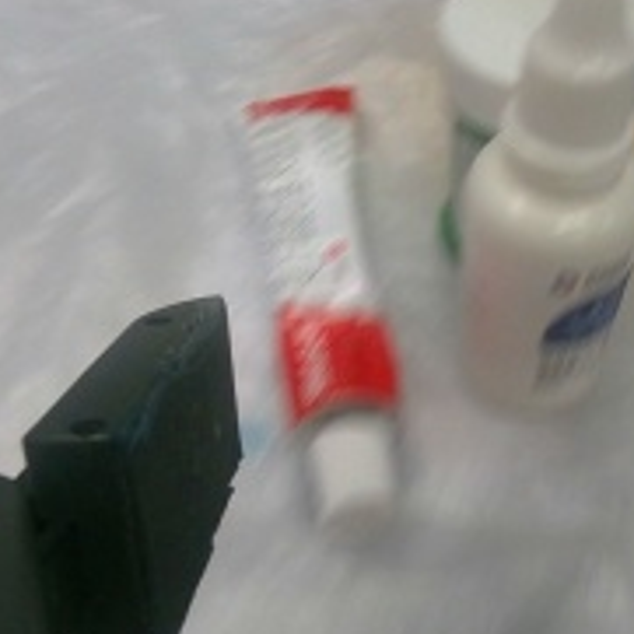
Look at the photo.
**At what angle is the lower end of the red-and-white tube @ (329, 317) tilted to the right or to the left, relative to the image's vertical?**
right by 10 degrees

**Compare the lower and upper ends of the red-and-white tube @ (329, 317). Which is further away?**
upper

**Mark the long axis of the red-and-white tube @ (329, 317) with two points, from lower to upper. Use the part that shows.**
(365, 527) and (292, 92)

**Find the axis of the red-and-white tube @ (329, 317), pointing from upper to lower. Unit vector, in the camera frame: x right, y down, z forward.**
[0.11, 0.73, -0.68]

